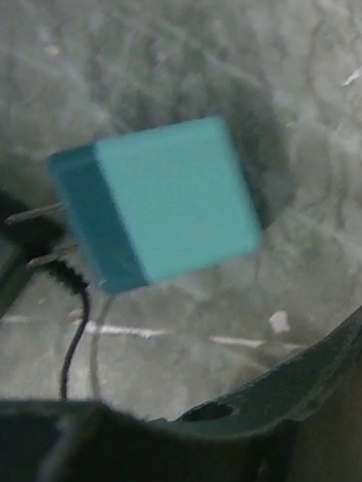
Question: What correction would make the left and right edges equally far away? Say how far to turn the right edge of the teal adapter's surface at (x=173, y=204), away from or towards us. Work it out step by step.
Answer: Normal (right, down, forward): [-0.07, 0.19, -0.98]
Result: Turn it away from us by 5°

